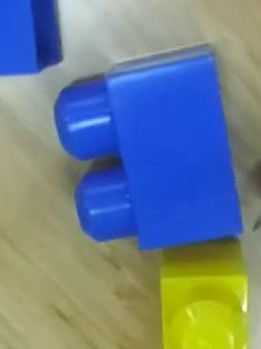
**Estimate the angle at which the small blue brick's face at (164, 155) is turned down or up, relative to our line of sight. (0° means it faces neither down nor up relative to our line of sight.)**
13 degrees down

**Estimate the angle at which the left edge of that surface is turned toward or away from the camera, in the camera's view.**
1 degree away from the camera

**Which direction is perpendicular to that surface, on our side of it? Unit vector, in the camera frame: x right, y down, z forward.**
[-0.05, 0.24, -0.97]

